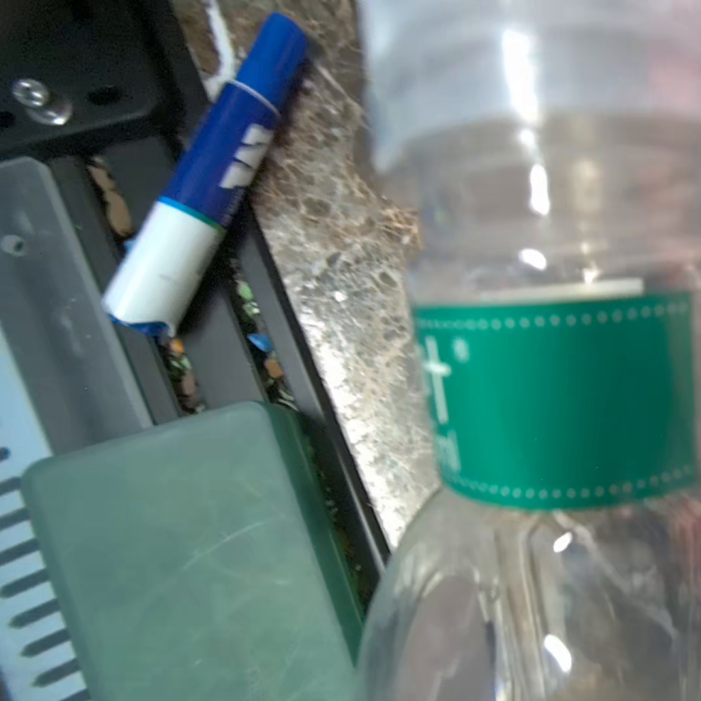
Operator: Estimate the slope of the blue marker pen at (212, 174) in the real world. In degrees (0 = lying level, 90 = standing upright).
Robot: 1 degree
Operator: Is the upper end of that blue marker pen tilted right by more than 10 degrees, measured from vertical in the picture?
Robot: yes
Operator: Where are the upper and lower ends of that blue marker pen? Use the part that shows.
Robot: (290, 19) and (134, 329)
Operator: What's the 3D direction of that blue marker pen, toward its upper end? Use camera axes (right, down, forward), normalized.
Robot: x=0.38, y=-0.92, z=0.05
